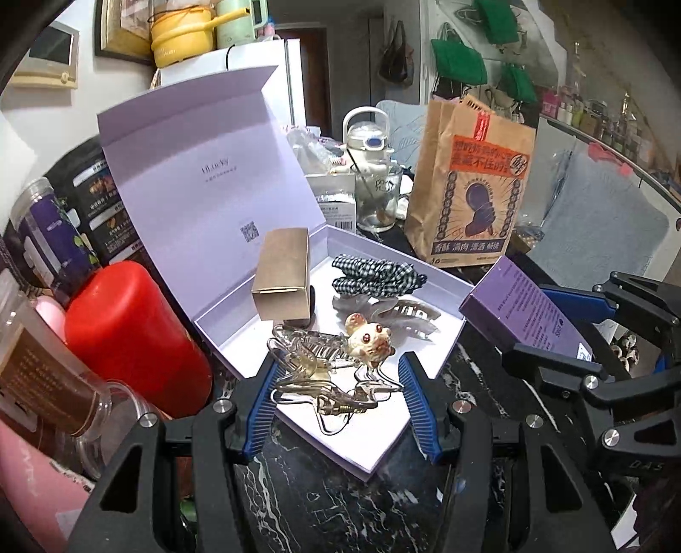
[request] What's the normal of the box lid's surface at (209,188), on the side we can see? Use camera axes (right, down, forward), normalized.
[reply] [0.67, -0.01, -0.74]
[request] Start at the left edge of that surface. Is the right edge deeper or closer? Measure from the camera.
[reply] deeper
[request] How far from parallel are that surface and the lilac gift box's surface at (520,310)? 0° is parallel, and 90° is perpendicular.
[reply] 49°
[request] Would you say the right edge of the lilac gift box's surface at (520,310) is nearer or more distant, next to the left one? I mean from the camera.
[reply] more distant
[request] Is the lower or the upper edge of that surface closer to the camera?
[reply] the lower edge
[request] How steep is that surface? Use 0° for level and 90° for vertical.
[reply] 11°
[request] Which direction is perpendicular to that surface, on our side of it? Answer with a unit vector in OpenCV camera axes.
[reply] [0.10, -0.61, -0.78]
